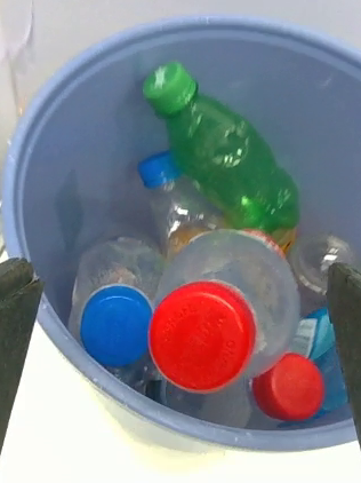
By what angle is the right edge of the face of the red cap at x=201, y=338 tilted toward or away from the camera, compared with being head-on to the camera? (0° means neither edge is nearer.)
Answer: 6° toward
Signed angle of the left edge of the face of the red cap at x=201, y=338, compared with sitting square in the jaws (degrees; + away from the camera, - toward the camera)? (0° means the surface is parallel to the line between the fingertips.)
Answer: 6
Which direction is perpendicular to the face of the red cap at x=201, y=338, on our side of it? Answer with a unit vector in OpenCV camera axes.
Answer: x=-0.15, y=0.06, z=-0.99
